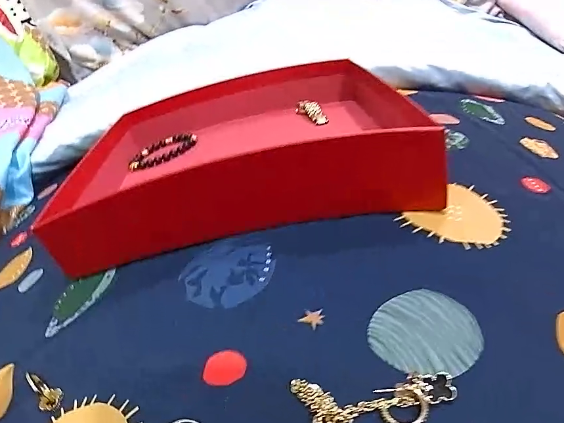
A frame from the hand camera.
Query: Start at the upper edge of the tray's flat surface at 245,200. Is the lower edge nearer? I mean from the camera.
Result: No.
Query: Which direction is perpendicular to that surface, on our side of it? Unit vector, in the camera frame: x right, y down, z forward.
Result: x=0.04, y=0.53, z=-0.85
